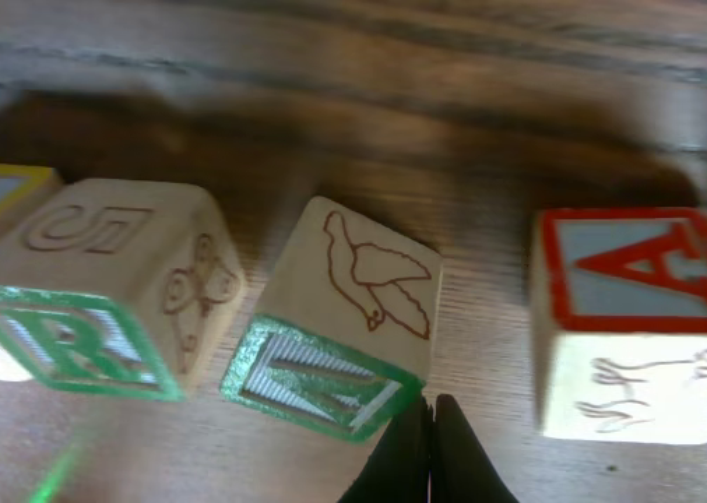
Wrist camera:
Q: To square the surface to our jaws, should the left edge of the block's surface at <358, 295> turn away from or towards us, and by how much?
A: turn it away from us by 24 deg
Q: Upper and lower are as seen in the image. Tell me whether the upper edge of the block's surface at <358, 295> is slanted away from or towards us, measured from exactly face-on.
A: away
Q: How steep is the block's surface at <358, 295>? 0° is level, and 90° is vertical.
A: 80 deg
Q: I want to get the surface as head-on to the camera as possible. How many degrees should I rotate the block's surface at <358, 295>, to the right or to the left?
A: turn it left by 19 deg
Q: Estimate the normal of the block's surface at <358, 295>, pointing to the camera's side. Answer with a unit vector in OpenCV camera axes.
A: x=0.28, y=-0.53, z=-0.80
